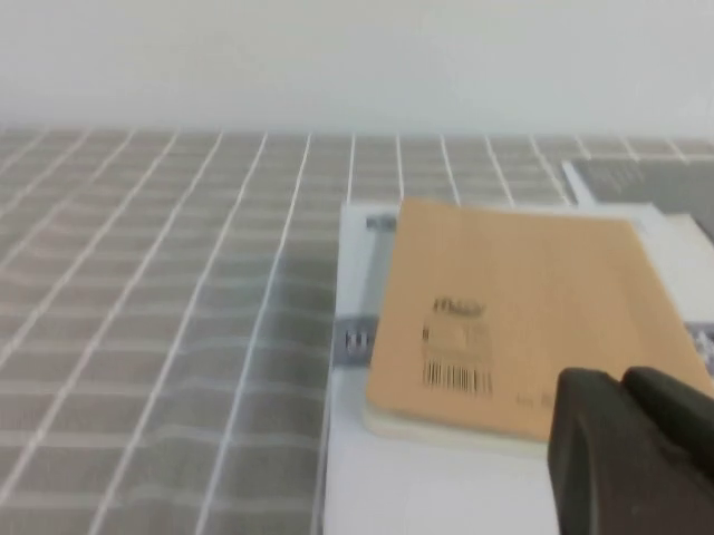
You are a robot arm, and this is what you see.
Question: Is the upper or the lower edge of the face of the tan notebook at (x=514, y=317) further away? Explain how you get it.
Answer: Normal (right, down, forward): [0.06, -0.87, -0.49]
Result: The upper edge

